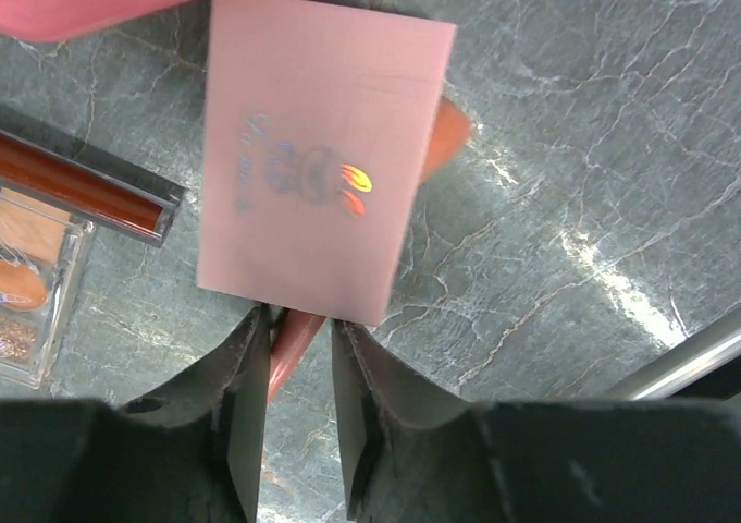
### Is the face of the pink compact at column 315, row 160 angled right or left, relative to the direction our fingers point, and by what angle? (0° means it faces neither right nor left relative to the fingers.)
7 deg left.

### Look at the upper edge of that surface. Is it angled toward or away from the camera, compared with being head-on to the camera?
Toward.

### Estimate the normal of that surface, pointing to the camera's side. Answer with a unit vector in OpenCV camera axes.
x=0.01, y=0.41, z=-0.91

